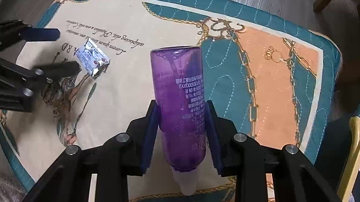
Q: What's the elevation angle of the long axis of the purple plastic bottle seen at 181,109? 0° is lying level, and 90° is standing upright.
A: 31°.
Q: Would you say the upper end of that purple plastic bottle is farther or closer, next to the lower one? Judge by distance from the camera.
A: Closer.
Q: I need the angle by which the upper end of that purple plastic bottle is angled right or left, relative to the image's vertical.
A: Left by 5°.
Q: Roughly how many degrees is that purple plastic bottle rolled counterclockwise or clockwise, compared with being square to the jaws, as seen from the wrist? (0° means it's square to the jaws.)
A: Counterclockwise by 5°.
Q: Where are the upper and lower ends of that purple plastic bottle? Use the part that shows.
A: 176,46 and 187,171
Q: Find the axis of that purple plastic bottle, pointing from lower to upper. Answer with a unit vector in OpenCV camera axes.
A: [-0.08, -0.94, -0.33]
